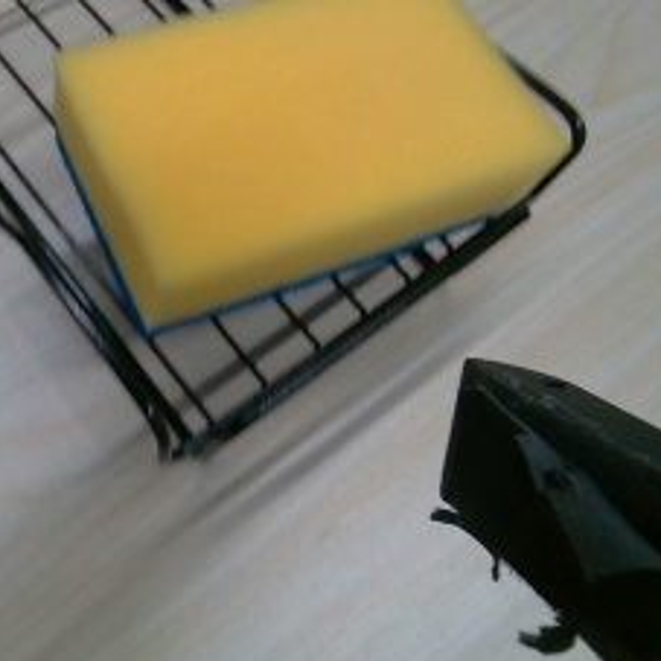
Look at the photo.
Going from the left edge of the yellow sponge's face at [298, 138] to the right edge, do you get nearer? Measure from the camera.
No
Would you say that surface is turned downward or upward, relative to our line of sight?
Upward
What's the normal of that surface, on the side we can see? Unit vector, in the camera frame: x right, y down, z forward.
(0.36, -0.35, -0.86)
